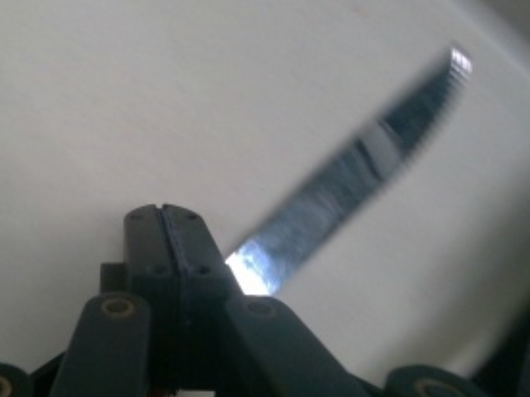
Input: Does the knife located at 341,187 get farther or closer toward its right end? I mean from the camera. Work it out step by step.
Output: Ends: right 475,58; left 238,287
Axis, left to right (right, down, forward): [0.67, -0.67, 0.33]
Result: farther
